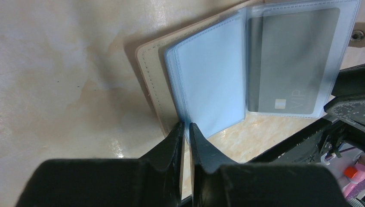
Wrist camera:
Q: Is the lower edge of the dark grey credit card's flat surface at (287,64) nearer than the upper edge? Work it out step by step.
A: Normal (right, down, forward): (-0.46, 0.53, -0.71)
Result: No.
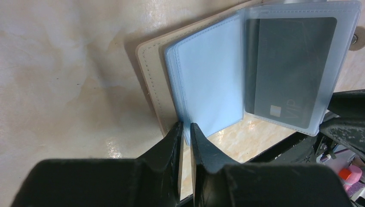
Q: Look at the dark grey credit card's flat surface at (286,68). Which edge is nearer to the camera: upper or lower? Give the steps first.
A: Normal (right, down, forward): (-0.55, 0.51, -0.66)
Result: Upper.
